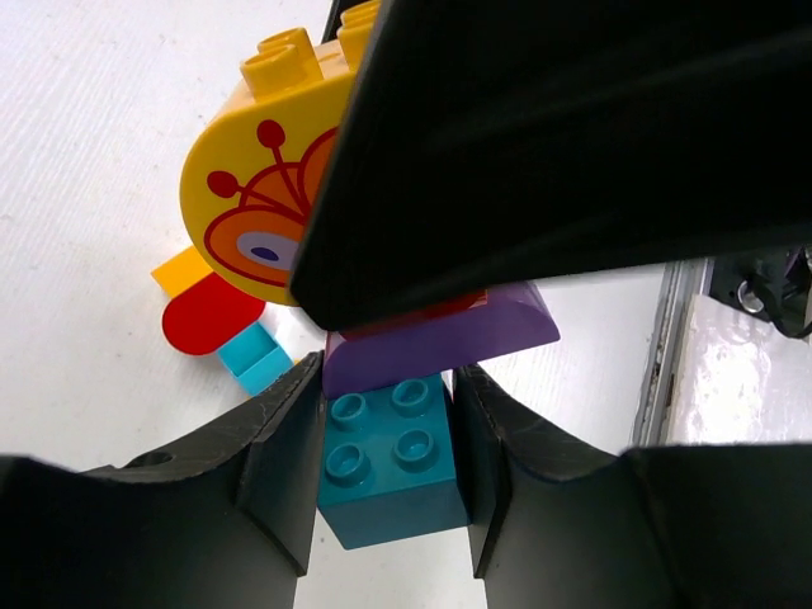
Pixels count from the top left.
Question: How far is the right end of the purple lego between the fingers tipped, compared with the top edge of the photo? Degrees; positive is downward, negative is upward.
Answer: -17

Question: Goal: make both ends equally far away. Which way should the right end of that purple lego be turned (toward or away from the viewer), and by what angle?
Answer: Turn it away from the viewer by 12 degrees

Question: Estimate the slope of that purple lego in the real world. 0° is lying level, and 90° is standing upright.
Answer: 29 degrees

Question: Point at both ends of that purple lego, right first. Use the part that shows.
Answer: <551, 309> and <320, 379>

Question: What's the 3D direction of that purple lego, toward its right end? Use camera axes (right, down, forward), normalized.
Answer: (0.93, -0.30, -0.23)

